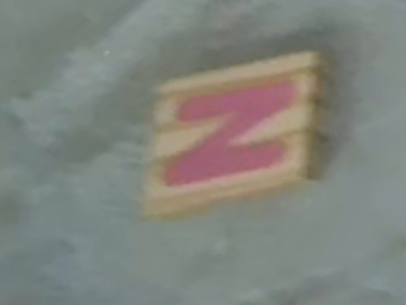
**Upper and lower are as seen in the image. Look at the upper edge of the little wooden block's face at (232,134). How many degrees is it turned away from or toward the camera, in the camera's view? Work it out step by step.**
Normal (right, down, forward): [-0.31, -0.12, -0.94]
Result: 8° away.

